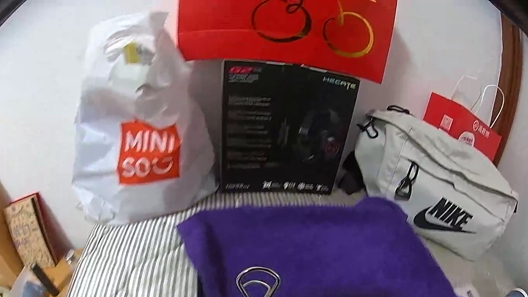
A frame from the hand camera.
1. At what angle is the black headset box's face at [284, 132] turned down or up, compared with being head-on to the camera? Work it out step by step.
Normal (right, down, forward): [0.14, 0.37, -0.92]
Result: 18 degrees down.
